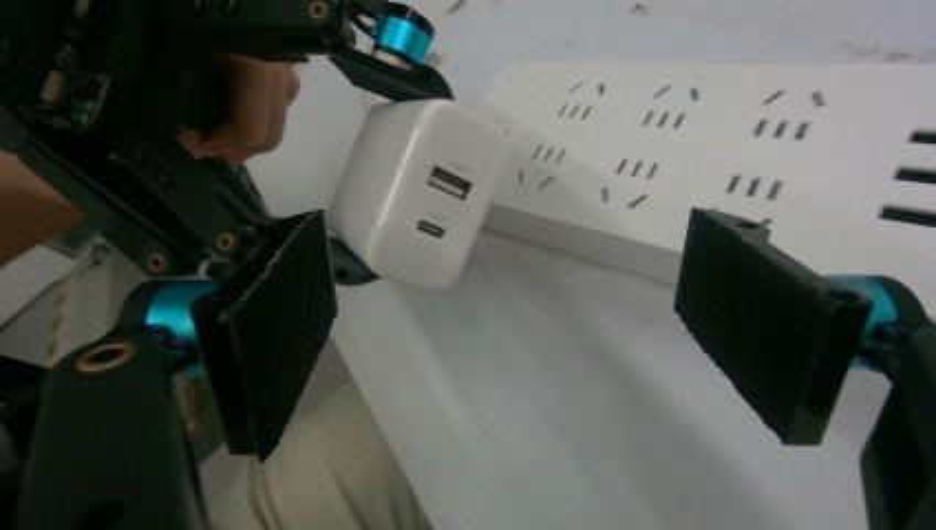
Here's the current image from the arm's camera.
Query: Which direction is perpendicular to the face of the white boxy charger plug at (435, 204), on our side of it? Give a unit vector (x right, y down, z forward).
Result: [0.31, 0.22, -0.92]
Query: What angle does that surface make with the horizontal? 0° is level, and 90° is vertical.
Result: 65 degrees
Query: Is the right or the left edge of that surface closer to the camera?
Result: the left edge
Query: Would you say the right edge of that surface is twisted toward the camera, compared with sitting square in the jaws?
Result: no
